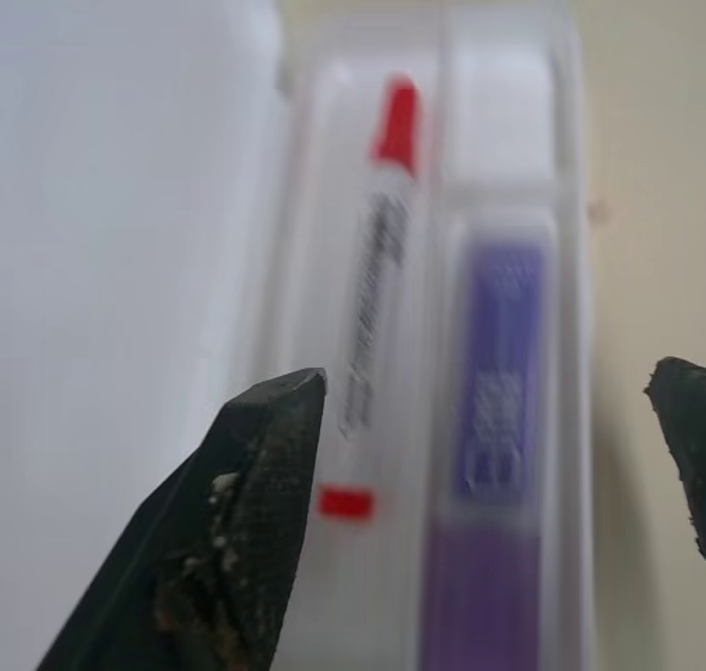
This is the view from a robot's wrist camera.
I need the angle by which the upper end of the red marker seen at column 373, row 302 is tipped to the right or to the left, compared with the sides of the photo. To the right by 9°.
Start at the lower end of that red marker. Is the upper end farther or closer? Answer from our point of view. Farther.
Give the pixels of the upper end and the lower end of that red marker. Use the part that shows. column 408, row 79 and column 341, row 518
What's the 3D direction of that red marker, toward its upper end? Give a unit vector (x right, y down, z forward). [0.15, -0.96, 0.24]
